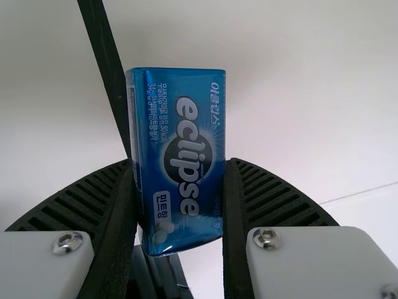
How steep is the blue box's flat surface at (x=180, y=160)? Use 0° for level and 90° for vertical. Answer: 17 degrees
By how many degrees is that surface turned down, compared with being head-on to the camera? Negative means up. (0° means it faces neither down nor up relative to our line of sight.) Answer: 11
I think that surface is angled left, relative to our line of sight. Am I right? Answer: Nope
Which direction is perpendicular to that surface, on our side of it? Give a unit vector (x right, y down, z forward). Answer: (0.35, 0.15, -0.92)
